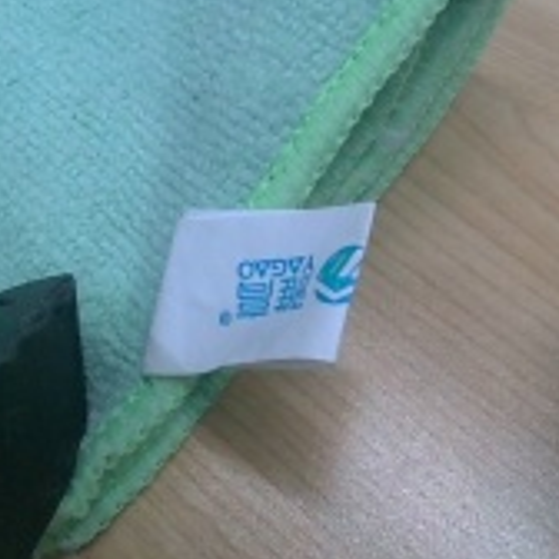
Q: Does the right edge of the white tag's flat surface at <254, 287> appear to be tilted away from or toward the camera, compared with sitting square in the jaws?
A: toward
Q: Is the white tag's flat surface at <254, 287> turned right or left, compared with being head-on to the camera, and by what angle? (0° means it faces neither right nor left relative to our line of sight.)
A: 16 deg left
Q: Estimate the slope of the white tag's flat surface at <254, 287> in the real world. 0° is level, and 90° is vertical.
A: 28 deg
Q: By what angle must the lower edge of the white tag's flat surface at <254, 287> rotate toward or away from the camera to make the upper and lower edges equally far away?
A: turn it 2 deg away from the camera
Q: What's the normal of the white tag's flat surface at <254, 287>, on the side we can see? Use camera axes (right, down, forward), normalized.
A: [-0.24, -0.05, -0.97]
